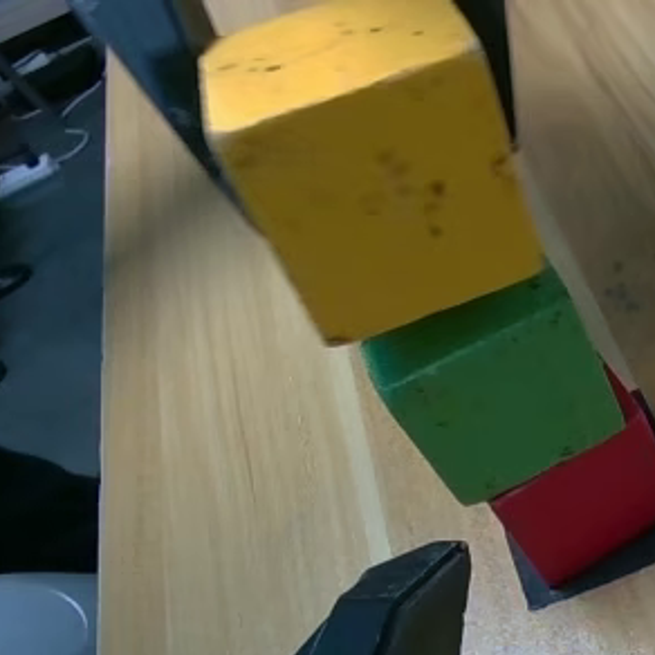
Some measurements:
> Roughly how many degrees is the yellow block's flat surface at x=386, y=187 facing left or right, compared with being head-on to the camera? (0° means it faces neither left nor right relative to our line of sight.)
right by 6°
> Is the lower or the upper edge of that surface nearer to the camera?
upper
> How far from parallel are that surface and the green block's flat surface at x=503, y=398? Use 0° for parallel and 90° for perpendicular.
6°
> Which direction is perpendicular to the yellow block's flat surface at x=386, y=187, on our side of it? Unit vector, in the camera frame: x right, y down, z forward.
(0.05, 0.48, -0.88)
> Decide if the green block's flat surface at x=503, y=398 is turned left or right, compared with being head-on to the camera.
right
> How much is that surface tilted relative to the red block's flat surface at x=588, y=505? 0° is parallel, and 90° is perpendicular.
4°
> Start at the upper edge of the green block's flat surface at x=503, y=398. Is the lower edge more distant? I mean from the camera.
yep
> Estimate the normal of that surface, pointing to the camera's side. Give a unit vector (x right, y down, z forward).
(0.11, 0.53, -0.84)
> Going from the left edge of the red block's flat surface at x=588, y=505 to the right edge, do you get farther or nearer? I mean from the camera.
farther
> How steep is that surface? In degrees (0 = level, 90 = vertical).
85°
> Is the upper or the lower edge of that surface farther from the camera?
lower
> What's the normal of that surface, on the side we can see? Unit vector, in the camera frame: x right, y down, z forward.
(0.17, 0.50, -0.85)
